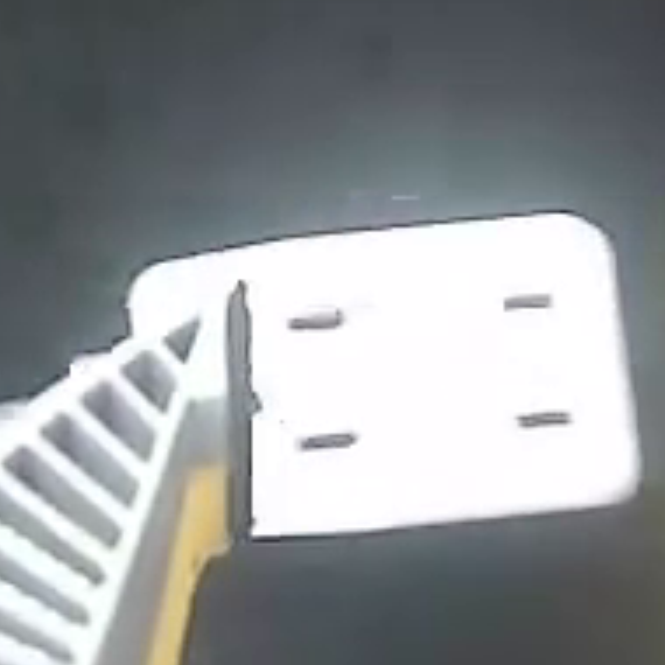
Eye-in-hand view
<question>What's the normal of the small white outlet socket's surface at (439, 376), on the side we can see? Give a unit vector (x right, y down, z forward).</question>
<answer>[0.04, -0.14, -0.99]</answer>
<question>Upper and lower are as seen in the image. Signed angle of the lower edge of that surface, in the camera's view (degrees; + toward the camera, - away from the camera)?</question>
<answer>7</answer>
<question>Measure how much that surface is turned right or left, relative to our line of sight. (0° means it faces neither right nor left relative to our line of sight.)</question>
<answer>6° right</answer>
